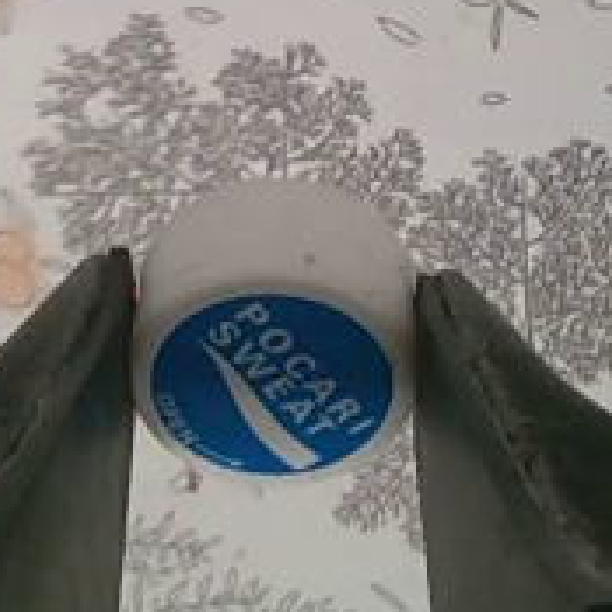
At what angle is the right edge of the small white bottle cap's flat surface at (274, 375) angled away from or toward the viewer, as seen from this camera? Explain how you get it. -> Normal (right, down, forward): [0.03, 0.60, -0.80]
Result: 1° away
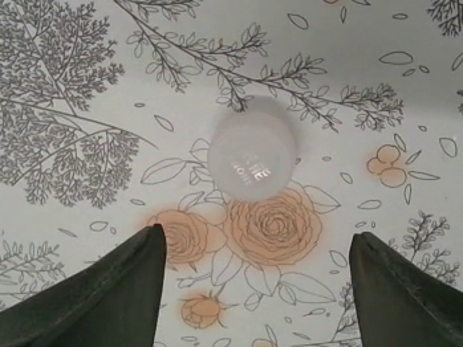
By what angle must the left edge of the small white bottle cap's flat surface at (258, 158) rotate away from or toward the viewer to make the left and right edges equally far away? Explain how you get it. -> Normal (right, down, forward): [-0.10, 0.04, -0.99]
Result: turn it 3° toward the viewer
